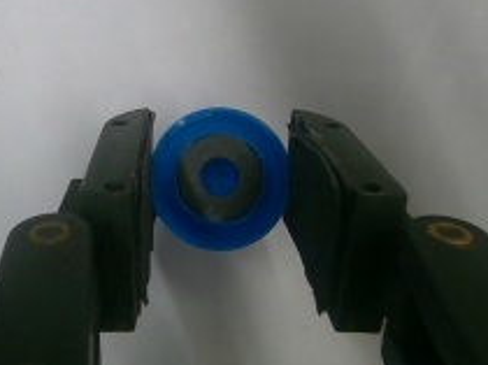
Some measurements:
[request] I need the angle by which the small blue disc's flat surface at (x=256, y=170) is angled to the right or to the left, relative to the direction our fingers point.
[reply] 3° to the right
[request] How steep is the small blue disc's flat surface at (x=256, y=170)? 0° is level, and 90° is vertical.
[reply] 11°
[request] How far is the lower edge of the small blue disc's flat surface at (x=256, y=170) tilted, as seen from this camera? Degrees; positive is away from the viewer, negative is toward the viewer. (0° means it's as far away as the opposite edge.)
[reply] 6
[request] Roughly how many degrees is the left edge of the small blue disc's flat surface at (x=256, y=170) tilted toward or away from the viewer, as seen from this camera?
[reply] 12° toward the viewer
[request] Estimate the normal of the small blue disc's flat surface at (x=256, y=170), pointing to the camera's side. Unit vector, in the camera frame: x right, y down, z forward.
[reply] [0.17, 0.12, -0.98]
